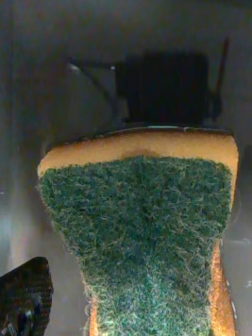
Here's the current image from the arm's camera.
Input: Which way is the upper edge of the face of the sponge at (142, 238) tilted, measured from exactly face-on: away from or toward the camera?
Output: Toward.
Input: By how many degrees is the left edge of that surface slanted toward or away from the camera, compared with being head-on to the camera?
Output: Away by 6 deg.
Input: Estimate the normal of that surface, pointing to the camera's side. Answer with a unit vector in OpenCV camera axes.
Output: [-0.15, 0.21, -0.97]
